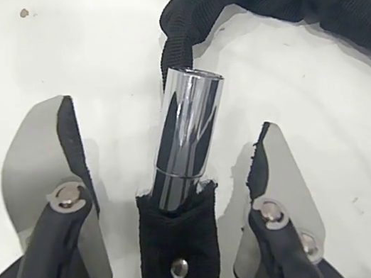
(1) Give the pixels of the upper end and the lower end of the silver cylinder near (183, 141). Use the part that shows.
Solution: (197, 70) and (170, 212)
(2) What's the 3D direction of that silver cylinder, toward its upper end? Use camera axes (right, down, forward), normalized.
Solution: (0.19, -0.96, -0.19)
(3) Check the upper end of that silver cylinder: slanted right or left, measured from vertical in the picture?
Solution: right
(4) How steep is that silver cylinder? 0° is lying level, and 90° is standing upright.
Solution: 27 deg
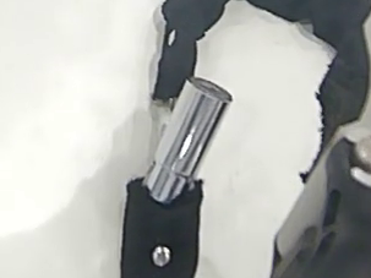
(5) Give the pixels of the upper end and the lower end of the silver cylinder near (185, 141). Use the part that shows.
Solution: (210, 81) and (158, 202)
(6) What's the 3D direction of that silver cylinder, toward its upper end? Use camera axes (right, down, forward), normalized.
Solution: (0.40, -0.87, -0.30)
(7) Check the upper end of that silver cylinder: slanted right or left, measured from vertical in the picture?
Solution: right
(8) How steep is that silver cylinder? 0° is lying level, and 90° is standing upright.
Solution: 29 deg
